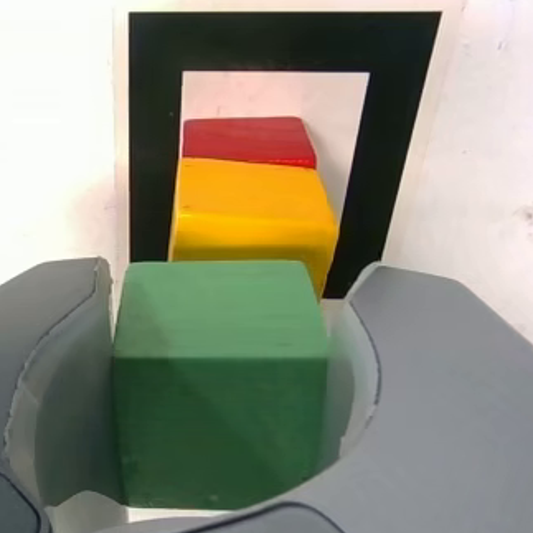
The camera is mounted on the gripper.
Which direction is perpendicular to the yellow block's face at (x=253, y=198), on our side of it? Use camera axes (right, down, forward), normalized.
(0.13, -0.85, -0.50)
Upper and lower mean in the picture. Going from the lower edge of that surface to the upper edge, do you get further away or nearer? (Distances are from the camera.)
further away
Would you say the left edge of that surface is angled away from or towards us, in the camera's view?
towards
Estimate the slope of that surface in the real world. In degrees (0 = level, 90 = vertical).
89°
